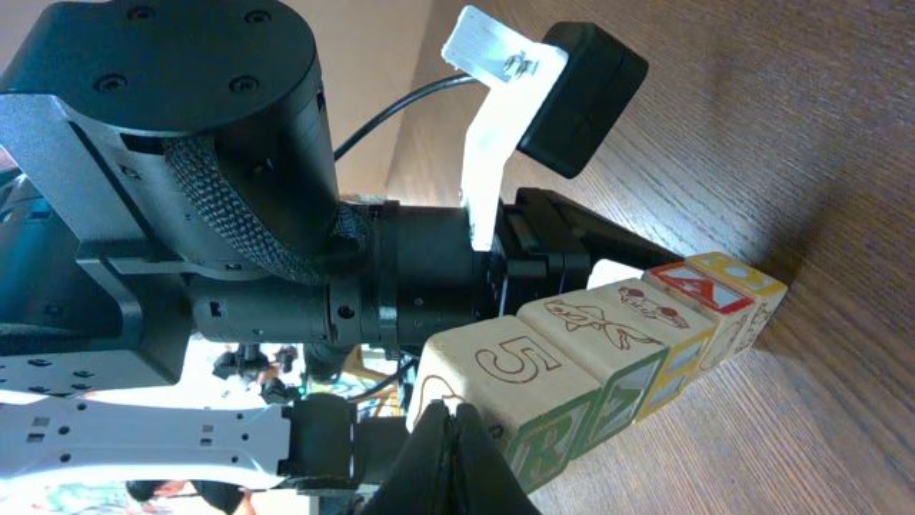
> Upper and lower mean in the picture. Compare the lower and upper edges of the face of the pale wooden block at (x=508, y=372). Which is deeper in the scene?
the upper edge
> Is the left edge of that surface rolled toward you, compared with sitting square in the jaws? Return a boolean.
true
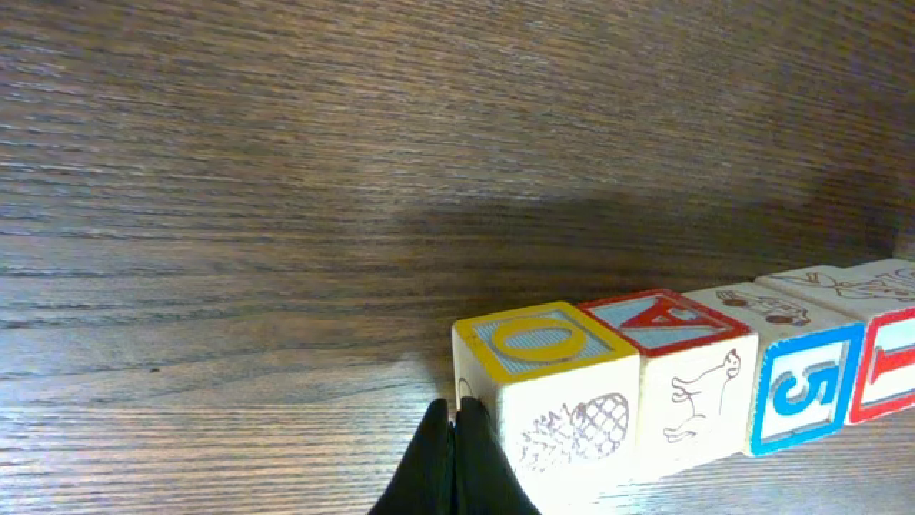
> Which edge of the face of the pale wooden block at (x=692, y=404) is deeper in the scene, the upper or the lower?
the lower edge
